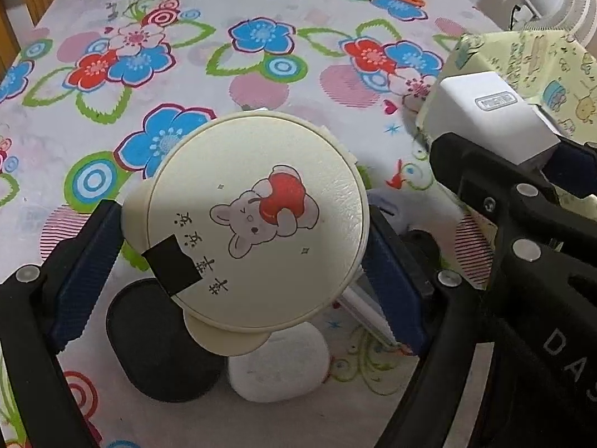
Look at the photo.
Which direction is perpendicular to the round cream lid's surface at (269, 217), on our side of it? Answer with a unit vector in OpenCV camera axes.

x=0.00, y=-0.10, z=-1.00

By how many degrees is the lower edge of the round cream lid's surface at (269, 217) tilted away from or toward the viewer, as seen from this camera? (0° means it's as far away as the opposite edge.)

Toward by 7 degrees.

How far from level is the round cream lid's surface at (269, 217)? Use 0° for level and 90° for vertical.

23 degrees.

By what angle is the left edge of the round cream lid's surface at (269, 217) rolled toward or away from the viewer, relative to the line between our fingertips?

Away by 11 degrees.

